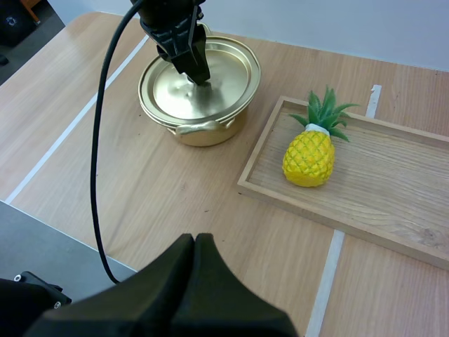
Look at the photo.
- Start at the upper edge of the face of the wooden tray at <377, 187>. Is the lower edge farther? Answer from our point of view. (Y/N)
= N
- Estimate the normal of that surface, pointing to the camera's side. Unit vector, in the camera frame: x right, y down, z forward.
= [-0.13, -0.49, -0.86]
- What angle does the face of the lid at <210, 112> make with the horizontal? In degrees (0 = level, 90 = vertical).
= 1°
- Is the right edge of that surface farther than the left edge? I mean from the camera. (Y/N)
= N
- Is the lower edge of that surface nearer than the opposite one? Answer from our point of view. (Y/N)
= Y
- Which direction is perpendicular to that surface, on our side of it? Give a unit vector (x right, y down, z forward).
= [-0.14, -0.50, -0.85]
